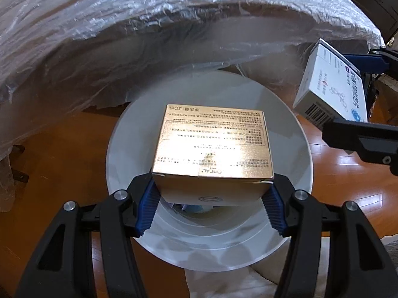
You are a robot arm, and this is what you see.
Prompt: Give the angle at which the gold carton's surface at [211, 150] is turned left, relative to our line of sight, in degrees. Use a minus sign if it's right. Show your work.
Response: Normal (right, down, forward): x=0.04, y=-0.47, z=-0.88
Result: -6

